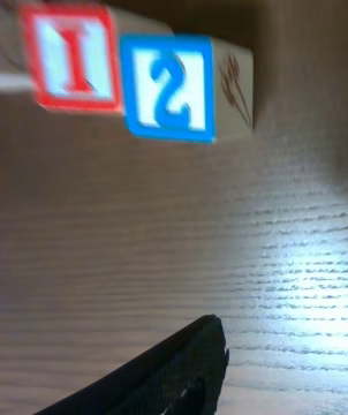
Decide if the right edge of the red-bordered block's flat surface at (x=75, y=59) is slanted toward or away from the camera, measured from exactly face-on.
toward
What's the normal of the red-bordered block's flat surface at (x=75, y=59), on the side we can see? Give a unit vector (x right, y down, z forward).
(-0.53, 0.25, -0.81)
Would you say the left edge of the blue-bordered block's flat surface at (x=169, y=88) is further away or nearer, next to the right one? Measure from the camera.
further away
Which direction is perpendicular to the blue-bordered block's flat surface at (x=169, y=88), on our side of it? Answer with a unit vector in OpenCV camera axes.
(-0.53, 0.29, -0.80)
